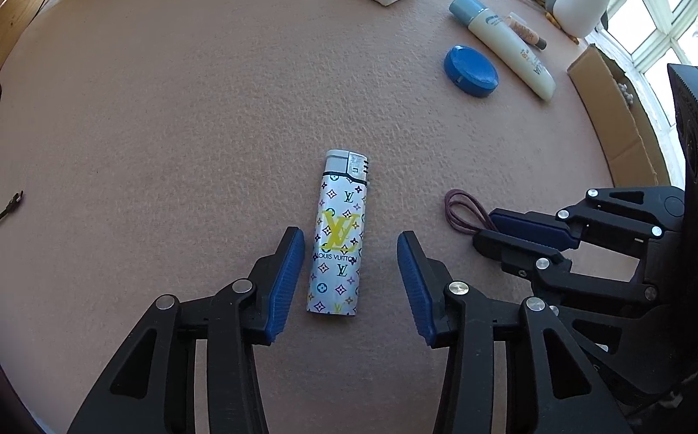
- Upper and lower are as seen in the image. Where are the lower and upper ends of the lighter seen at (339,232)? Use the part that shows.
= (331,314) and (346,150)
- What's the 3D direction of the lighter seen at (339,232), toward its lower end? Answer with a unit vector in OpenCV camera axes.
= [-0.08, 0.96, -0.26]
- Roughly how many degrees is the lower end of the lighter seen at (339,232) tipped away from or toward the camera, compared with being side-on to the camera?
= Toward by 13 deg
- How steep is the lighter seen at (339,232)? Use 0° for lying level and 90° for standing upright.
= 1 deg
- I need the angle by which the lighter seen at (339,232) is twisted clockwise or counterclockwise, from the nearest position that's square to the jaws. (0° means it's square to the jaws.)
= Clockwise by 6 deg
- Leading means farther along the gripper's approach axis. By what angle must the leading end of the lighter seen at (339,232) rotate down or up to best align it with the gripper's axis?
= Turn it down by 48 deg
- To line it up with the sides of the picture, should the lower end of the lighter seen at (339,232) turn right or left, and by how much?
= Turn it right by 5 deg
